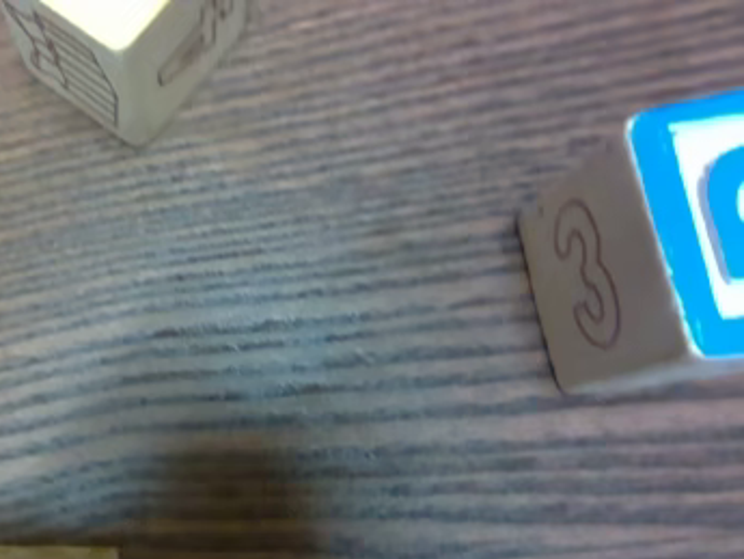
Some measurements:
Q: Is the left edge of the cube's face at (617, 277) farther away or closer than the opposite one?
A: Farther away.
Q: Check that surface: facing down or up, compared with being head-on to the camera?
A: Down.
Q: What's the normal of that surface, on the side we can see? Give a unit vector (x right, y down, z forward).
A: x=-0.96, y=0.14, z=-0.25
